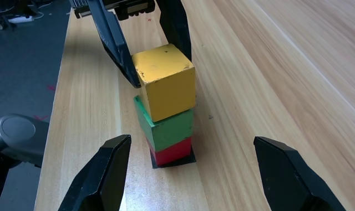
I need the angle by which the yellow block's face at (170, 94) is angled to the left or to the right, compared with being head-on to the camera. to the right by 26 deg
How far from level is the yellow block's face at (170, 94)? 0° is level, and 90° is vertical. 80 deg
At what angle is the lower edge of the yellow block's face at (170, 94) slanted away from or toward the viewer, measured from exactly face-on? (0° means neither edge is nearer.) away from the viewer by 31 deg
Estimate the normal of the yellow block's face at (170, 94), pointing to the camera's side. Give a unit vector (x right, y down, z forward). [0.41, 0.52, -0.75]
